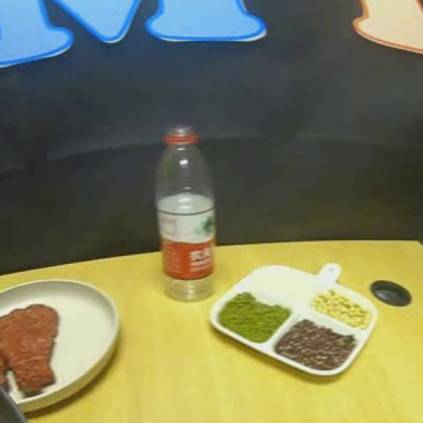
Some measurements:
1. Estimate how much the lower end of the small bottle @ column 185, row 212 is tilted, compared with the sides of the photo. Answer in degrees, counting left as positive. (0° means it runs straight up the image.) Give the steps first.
Ends: lower column 187, row 300; upper column 179, row 126
Result: -3
